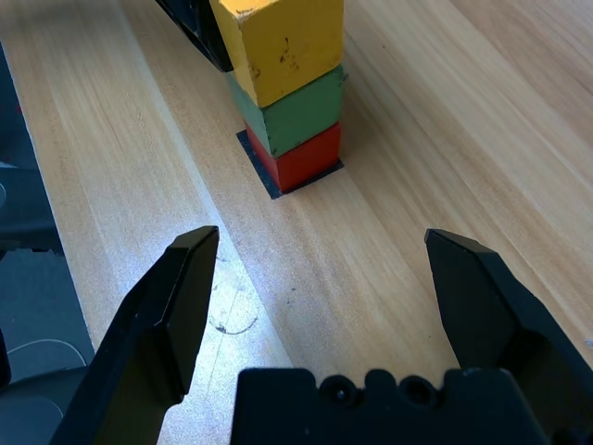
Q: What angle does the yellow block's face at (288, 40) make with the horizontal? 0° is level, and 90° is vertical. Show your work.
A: Normal (right, down, forward): x=0.51, y=0.75, z=-0.42
Up: x=-0.04, y=-0.37, z=-0.93
Result: 85°
